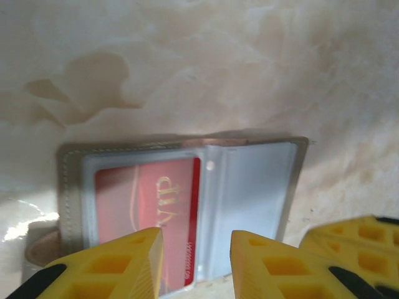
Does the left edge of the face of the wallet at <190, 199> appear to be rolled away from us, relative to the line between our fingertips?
No

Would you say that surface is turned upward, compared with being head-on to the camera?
No

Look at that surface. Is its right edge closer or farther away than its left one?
Farther away

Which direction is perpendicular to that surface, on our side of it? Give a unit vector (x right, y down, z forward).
[0.50, 0.27, -0.82]

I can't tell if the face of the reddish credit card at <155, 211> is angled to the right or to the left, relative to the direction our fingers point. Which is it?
To the right

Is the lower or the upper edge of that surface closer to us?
The upper edge

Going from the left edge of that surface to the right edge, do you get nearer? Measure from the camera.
No

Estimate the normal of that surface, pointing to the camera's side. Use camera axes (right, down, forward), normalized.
[0.49, 0.28, -0.83]

